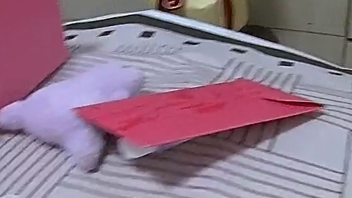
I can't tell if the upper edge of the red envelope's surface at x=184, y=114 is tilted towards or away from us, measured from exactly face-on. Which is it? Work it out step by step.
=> Normal (right, down, forward): [0.05, -0.95, -0.30]
Result: Away
